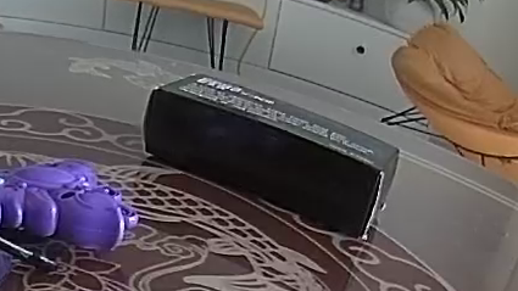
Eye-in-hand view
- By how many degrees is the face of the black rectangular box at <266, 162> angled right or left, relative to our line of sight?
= Left by 16°.
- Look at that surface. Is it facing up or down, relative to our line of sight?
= Down.
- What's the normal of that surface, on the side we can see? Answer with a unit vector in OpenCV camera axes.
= x=-0.28, y=0.18, z=-0.94
